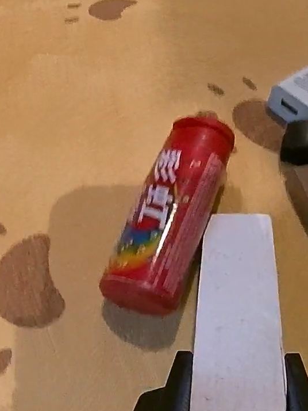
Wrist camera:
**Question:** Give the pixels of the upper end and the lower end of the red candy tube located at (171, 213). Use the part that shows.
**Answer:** (214, 116) and (132, 312)

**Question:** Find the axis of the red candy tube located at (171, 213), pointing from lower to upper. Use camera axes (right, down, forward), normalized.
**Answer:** (0.36, -0.82, 0.44)

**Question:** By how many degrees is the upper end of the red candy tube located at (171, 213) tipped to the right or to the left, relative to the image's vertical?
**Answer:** To the right by 23 degrees

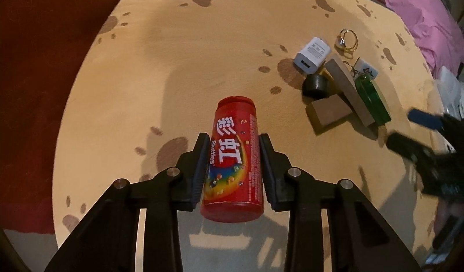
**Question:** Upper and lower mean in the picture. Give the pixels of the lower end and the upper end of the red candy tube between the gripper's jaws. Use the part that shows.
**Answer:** (234, 222) and (237, 96)

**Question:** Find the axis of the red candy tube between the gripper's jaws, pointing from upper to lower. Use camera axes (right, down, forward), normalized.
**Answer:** (-0.03, 0.78, -0.63)

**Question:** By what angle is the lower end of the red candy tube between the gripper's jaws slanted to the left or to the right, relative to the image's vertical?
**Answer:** To the left by 1 degree

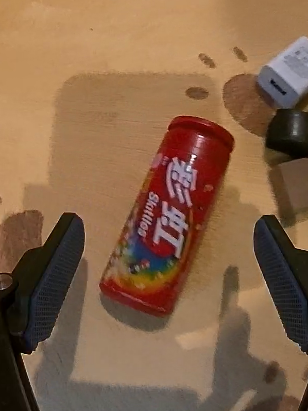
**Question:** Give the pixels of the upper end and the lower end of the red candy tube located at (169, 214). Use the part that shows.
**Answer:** (207, 120) and (130, 306)

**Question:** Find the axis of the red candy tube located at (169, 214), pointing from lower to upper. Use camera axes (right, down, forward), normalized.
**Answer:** (0.38, -0.90, 0.21)

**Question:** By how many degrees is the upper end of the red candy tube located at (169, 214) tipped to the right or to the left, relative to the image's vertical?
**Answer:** To the right by 22 degrees

